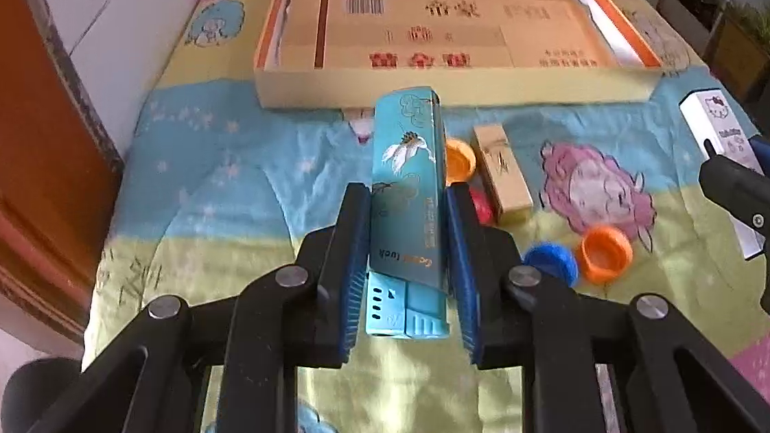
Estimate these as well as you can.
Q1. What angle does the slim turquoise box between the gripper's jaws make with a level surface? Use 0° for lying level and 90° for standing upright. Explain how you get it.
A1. Ends: upper (408, 87); lower (407, 338)
Axis, lower to upper (right, down, forward): (0.03, -0.90, 0.44)
Up: (0.03, -0.51, -0.86)
Result: 4 degrees

